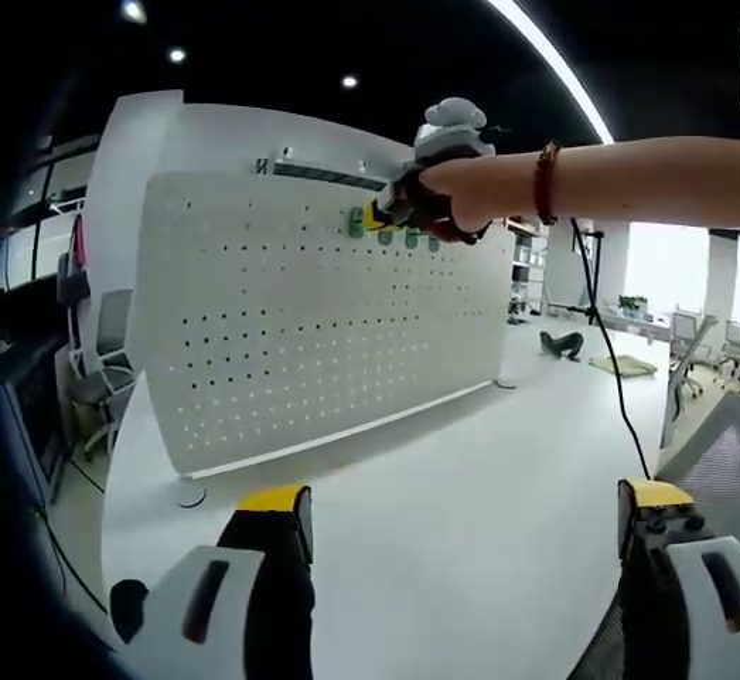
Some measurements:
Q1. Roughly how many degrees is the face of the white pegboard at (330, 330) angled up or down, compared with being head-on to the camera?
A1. 12° down.

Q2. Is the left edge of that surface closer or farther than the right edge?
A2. Closer.

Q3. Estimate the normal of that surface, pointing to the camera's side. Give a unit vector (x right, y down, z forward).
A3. [0.54, 0.21, -0.82]

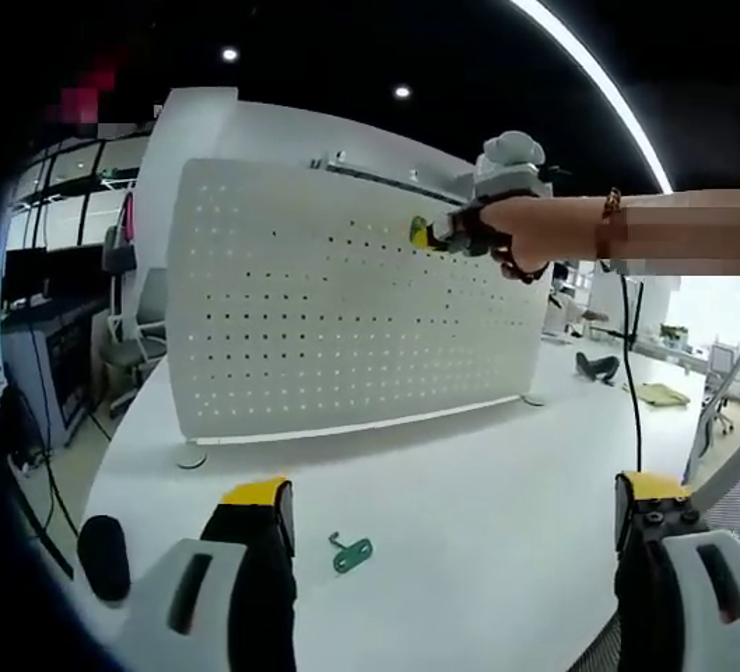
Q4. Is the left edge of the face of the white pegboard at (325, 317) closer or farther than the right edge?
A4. Closer.

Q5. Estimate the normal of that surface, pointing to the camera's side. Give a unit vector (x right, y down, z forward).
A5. [0.39, 0.24, -0.89]

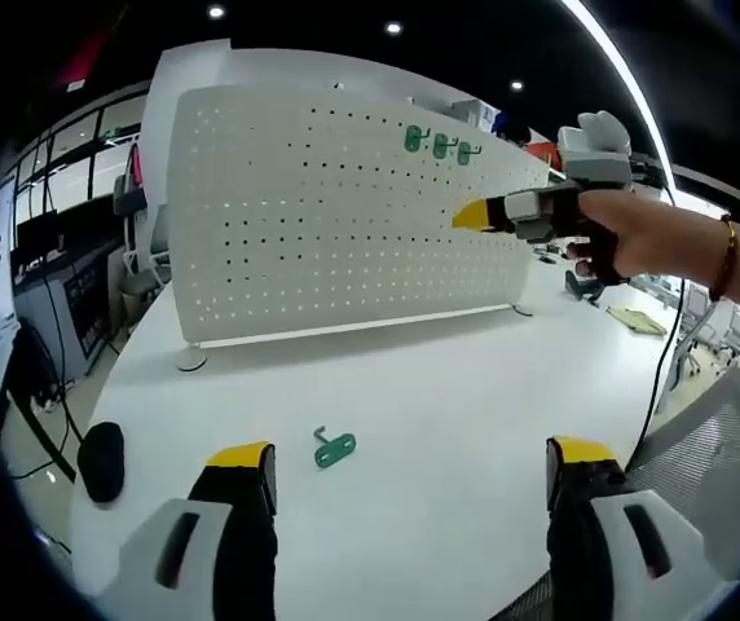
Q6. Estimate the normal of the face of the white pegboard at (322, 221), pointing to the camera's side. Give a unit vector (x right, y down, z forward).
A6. [0.38, 0.41, -0.83]

